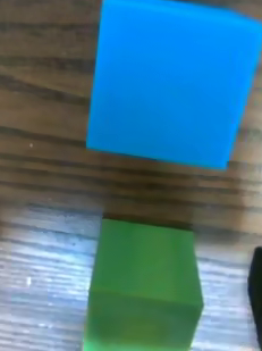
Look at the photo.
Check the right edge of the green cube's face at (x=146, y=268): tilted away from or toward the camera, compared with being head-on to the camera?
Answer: Away.
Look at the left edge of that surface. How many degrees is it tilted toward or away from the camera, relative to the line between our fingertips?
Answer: Toward by 6°.
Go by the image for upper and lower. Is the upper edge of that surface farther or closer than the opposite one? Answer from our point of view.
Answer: Farther.
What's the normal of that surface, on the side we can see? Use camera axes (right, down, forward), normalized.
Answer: [0.14, -0.85, -0.51]
